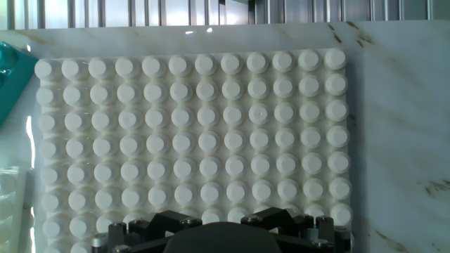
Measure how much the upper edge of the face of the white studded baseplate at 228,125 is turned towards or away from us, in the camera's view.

Towards us by 1°.

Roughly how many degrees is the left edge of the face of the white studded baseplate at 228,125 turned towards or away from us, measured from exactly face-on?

Towards us by 1°.

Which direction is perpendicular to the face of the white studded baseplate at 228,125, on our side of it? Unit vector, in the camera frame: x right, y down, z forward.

(0.01, 0.02, -1.00)

